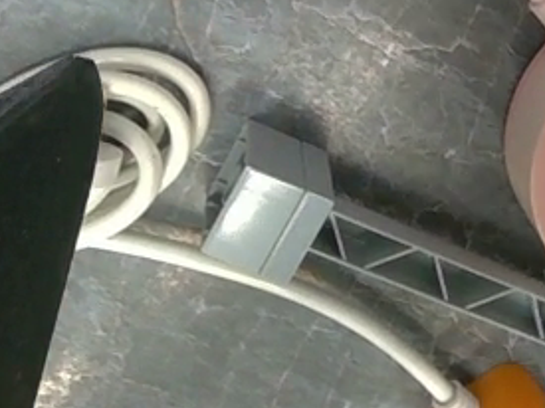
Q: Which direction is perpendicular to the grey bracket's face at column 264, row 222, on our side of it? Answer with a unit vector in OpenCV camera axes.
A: [0.02, 0.51, -0.86]
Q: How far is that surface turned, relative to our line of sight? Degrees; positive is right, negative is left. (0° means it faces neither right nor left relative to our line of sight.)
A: 1
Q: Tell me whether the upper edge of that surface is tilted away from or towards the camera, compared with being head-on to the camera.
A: Towards
